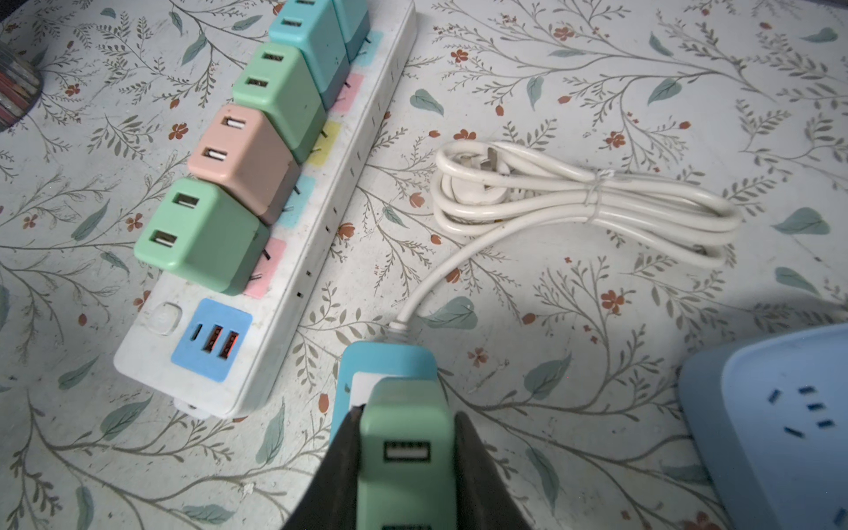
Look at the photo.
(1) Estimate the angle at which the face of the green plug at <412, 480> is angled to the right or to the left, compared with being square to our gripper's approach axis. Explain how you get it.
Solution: Normal (right, down, forward): [0.03, -0.14, -0.99]
Fingers: [-0.06, -0.47, 0.88]
Result: left by 2°
